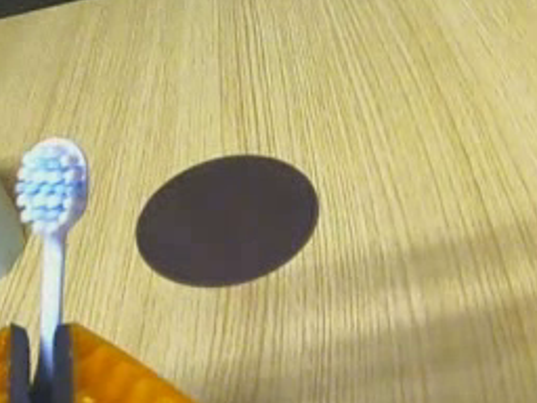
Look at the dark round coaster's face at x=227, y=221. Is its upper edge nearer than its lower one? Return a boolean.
False
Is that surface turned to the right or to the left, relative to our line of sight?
Left.
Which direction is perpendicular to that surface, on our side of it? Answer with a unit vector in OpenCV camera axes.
[-0.18, -0.66, -0.73]
